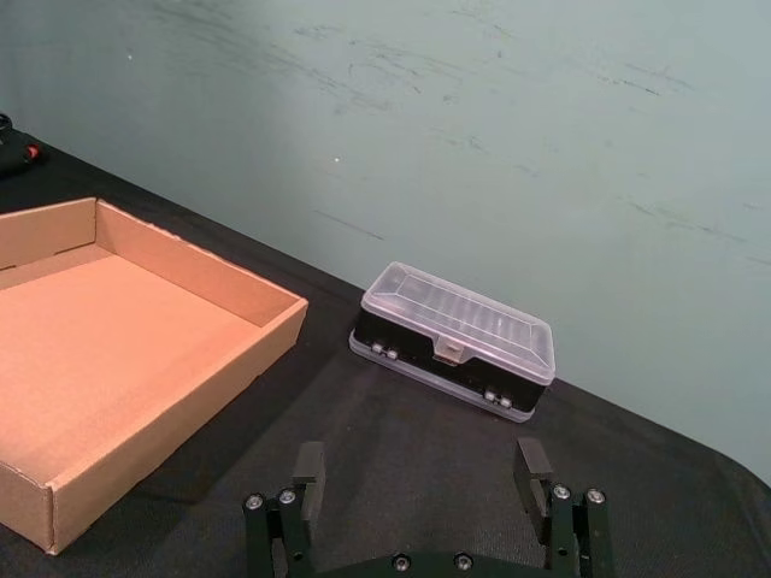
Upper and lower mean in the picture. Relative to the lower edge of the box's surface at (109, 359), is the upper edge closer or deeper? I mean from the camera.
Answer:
deeper
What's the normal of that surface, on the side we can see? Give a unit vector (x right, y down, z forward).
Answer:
(0.31, -0.85, -0.43)
